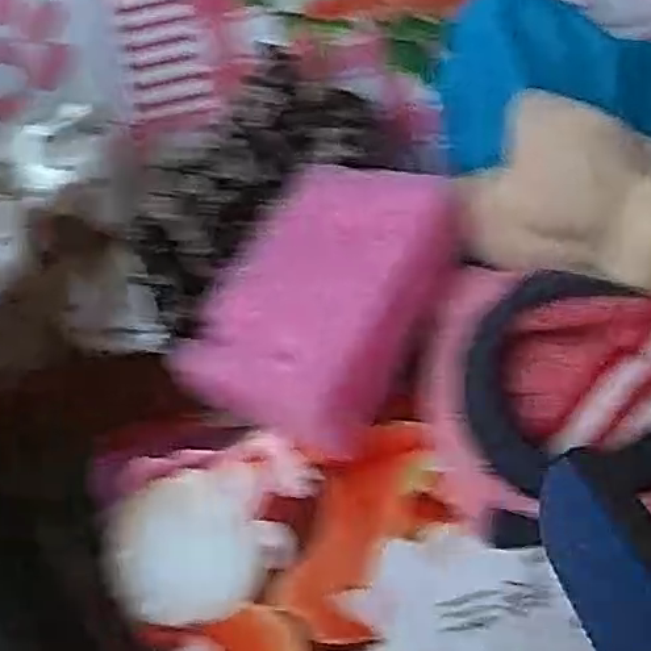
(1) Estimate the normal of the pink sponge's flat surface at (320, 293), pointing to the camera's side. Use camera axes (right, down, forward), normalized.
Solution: x=-0.35, y=-0.59, z=-0.73
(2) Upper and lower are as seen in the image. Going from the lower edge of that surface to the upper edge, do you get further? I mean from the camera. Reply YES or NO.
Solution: YES
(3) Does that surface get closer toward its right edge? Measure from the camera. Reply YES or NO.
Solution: YES
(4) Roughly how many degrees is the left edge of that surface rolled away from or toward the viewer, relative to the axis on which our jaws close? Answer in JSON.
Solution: {"direction": "away", "degrees": 26}
